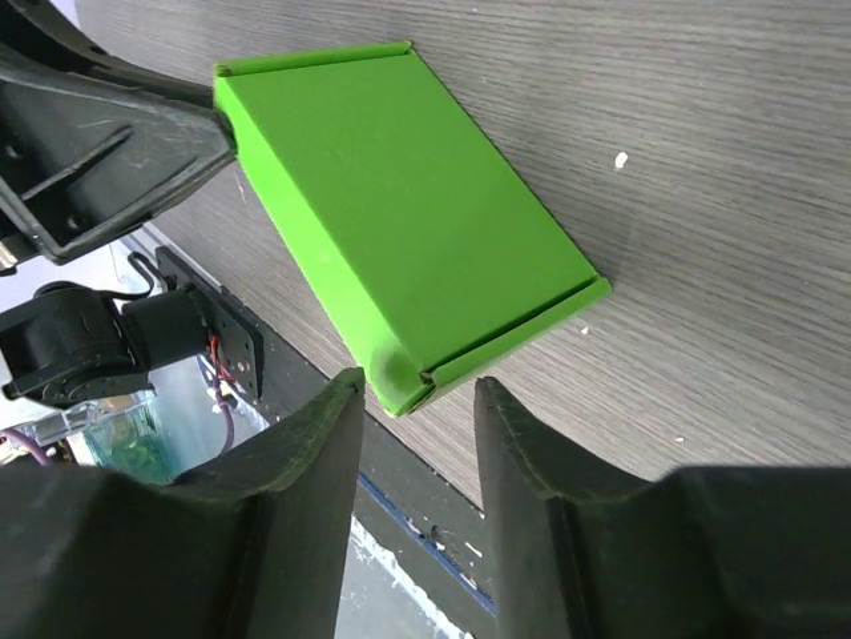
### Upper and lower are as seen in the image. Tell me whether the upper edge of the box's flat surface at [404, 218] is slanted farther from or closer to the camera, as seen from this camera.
farther

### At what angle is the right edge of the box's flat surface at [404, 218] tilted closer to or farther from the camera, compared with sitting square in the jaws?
18° farther

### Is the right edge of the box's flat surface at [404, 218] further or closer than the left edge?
further

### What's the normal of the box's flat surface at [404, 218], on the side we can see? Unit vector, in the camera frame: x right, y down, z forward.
[0.32, -0.49, -0.81]

